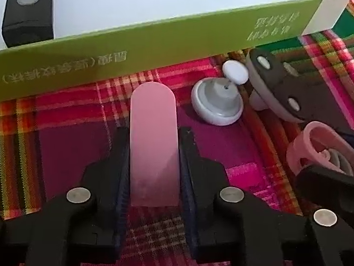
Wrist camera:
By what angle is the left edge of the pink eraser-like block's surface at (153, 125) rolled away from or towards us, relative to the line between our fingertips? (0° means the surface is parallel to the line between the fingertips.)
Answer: 1° towards.
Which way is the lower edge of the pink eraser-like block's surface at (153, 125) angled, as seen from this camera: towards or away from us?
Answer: Towards.
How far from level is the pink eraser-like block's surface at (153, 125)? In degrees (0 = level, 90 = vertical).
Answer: 5°.
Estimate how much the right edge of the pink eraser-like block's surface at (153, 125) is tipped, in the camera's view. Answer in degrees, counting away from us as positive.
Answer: 2
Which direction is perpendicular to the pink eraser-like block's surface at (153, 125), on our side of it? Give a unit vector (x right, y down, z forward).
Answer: [0.10, -0.38, -0.92]
